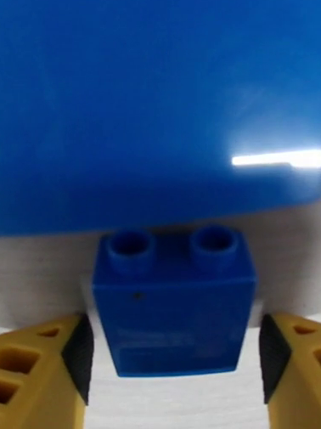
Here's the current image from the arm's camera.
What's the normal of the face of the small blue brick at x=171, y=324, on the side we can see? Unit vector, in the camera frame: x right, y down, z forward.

[0.01, 0.58, -0.81]

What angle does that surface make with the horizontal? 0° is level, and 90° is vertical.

2 degrees

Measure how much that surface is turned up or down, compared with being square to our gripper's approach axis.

1 degree down

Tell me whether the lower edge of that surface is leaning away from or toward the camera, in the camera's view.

away from the camera

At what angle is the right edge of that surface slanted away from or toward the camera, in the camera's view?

3 degrees away from the camera

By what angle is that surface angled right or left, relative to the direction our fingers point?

1 degree right

